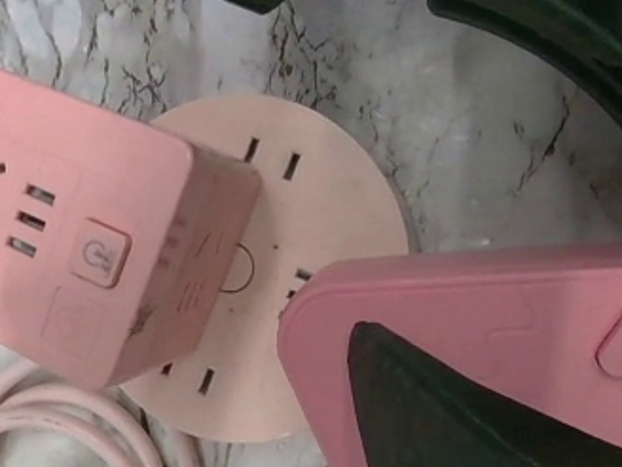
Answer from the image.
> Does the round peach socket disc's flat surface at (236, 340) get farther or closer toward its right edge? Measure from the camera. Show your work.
Normal (right, down, forward): [-0.33, 0.01, -0.95]
Result: Closer.
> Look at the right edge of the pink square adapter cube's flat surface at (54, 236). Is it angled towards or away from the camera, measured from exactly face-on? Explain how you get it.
Normal (right, down, forward): [-0.19, -0.02, -0.98]
Result: Towards the camera.
